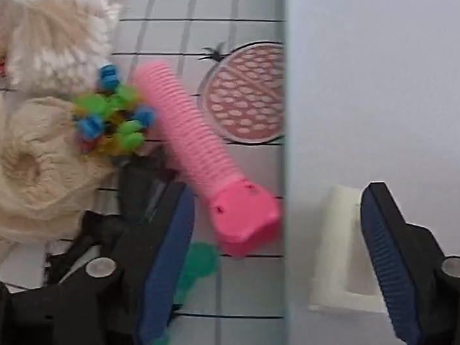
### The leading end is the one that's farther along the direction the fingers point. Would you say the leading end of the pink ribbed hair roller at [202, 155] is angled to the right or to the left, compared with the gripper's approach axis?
Left.

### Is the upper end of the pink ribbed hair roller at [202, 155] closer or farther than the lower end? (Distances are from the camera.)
Farther.

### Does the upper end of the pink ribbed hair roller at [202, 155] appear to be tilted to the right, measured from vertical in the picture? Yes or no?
No.

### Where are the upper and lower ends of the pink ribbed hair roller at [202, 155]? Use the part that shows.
[145, 61] and [263, 245]

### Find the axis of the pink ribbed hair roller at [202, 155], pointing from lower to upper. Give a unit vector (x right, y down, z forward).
(-0.52, -0.77, 0.38)

